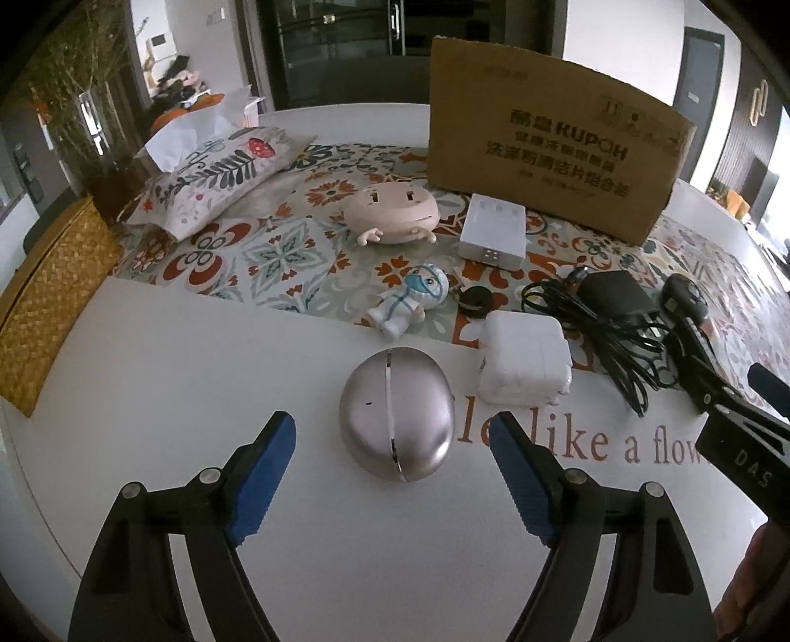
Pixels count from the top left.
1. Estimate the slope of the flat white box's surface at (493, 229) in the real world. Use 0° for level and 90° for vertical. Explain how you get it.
Normal (right, down, forward): [-0.01, -0.59, -0.81]
Up: [-0.03, -0.59, -0.80]
Result: 2 degrees
